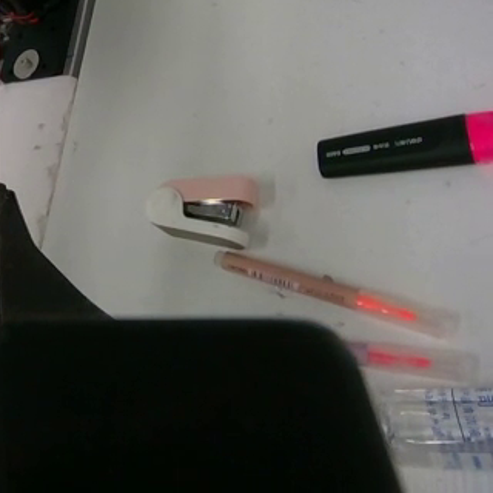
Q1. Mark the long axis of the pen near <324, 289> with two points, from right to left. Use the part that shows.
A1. <455, 328> and <215, 256>

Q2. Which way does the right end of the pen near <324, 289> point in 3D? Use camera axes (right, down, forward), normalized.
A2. (0.91, 0.24, -0.34)

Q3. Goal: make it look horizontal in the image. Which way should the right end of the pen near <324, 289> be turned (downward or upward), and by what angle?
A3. Turn it upward by 17 deg

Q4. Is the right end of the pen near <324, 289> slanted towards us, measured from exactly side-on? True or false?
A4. True

